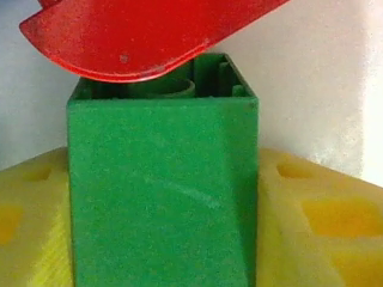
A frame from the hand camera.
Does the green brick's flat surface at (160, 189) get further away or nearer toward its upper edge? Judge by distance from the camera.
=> nearer
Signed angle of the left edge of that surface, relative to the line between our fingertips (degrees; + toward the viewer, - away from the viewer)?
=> 3
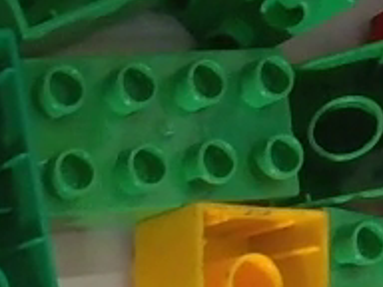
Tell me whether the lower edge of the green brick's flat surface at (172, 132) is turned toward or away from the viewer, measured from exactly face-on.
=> toward
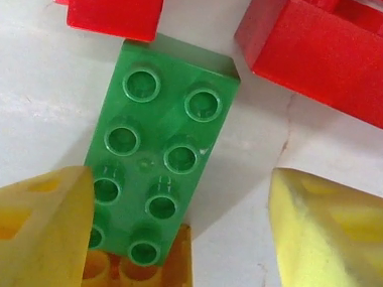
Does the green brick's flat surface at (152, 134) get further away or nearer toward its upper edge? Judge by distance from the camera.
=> nearer
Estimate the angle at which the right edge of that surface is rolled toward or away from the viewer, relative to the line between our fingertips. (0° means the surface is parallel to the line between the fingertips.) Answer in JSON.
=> {"direction": "toward", "degrees": 1}
